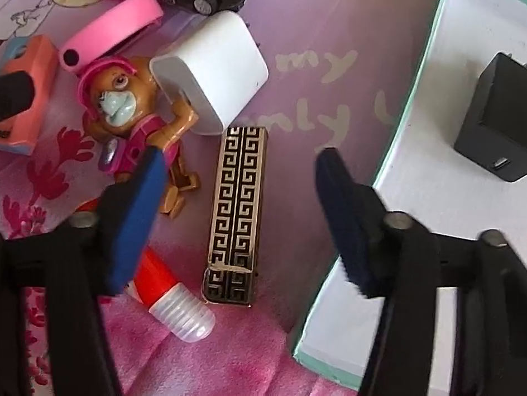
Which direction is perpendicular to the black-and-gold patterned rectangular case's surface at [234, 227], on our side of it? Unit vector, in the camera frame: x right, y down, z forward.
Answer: (-0.01, -0.20, -0.98)
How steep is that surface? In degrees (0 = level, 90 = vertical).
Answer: 3°.
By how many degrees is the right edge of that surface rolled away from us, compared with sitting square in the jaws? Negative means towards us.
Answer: -5
